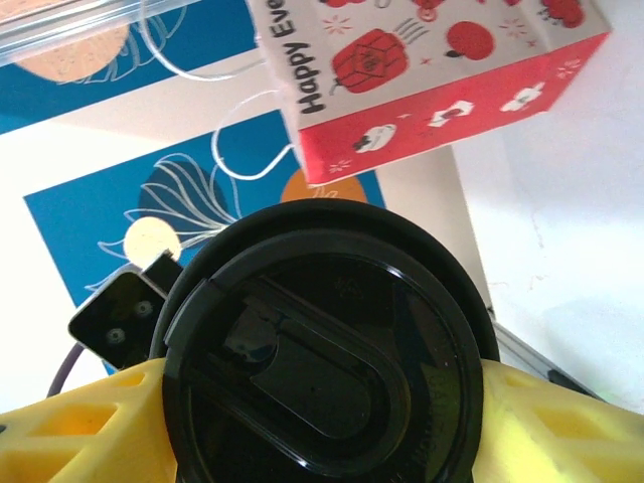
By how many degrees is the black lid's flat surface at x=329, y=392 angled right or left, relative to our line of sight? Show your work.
Normal (right, down, forward): [-0.03, -0.15, -0.99]
Result: Left by 1 degree.
